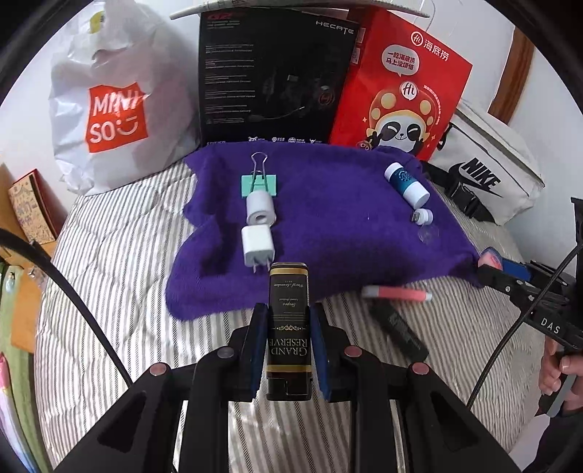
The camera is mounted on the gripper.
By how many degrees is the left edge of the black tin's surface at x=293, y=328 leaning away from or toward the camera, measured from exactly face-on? 1 degree away
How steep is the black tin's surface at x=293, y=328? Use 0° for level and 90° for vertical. 12 degrees
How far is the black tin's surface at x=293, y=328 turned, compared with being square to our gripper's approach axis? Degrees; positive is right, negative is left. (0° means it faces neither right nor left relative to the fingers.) -4
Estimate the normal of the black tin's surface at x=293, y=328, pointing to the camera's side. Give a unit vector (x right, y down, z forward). (-0.02, -0.50, -0.87)
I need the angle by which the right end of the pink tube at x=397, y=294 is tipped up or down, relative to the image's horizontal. 5 degrees down
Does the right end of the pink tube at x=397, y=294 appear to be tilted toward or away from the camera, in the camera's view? Away
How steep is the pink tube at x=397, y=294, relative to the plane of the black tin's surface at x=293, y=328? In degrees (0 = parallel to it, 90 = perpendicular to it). 15 degrees
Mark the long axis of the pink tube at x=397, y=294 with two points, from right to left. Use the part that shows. x=432, y=297 and x=361, y=290
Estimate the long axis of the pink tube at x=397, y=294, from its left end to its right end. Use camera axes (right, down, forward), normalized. (0.97, 0.17, 0.18)
